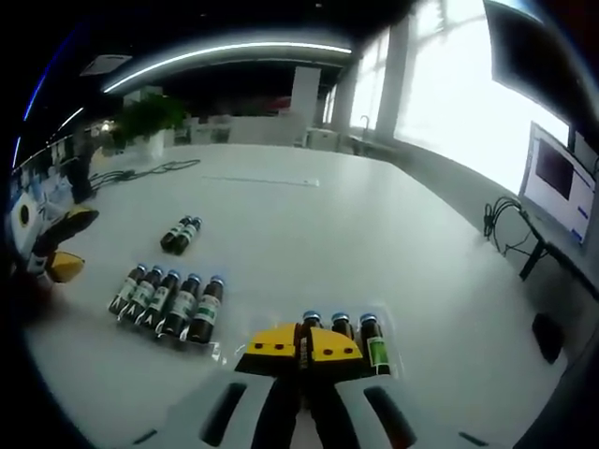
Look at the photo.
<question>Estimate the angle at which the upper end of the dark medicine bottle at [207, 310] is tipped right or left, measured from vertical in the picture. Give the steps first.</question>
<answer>Ends: upper [219, 277]; lower [196, 343]
Result: Right by 19 degrees</answer>
